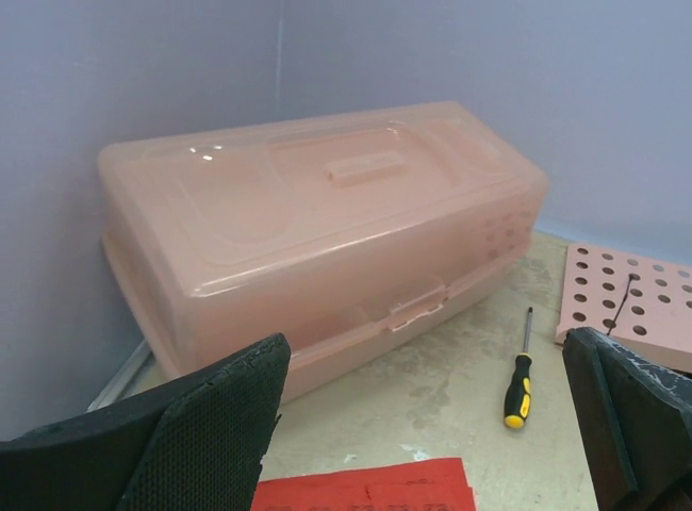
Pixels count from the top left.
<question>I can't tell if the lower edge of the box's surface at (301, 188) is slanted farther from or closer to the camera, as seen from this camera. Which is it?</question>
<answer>closer</answer>
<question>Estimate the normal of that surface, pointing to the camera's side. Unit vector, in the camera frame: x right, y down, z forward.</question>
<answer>x=0.13, y=-0.67, z=-0.73</answer>
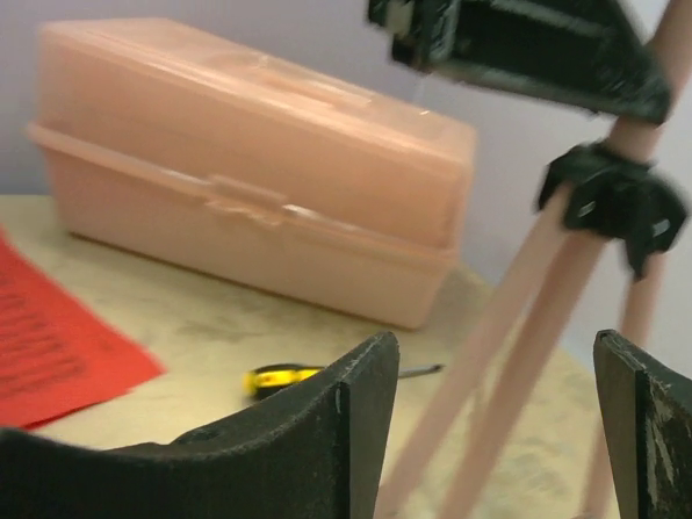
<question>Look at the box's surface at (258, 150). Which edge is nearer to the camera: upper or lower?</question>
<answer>the upper edge</answer>
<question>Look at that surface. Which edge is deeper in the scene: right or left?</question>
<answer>the left edge</answer>
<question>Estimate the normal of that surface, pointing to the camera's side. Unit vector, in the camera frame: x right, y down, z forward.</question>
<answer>x=-0.24, y=0.36, z=-0.90</answer>
